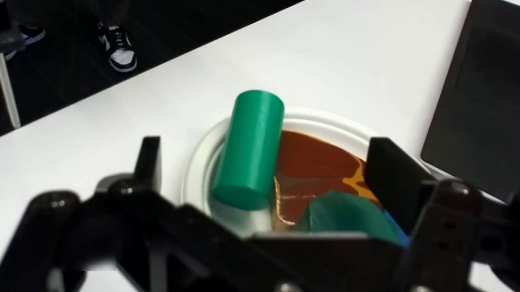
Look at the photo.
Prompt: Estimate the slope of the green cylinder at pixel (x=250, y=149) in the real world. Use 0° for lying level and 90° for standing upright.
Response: 17 degrees

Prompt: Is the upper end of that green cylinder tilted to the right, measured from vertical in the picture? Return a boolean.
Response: True

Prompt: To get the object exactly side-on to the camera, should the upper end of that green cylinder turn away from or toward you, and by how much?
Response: Turn it 27 degrees toward me

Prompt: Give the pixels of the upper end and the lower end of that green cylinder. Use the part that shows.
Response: (x=260, y=90) and (x=241, y=209)

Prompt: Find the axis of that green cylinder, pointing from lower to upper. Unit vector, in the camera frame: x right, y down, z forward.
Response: (0.14, -0.88, 0.46)

